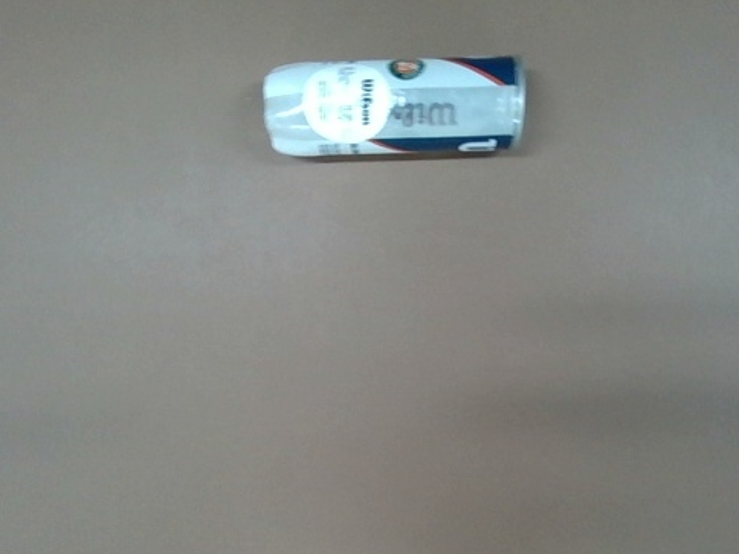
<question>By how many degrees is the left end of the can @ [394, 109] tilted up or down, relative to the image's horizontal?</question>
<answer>0°.</answer>
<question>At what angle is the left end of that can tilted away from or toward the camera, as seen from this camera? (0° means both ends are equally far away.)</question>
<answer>2° away.</answer>
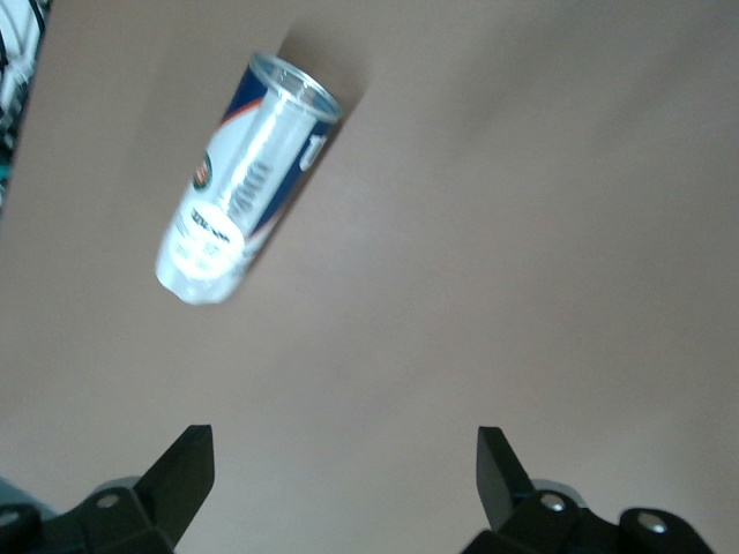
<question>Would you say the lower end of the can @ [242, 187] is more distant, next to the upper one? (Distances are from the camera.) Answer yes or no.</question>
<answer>Yes.</answer>
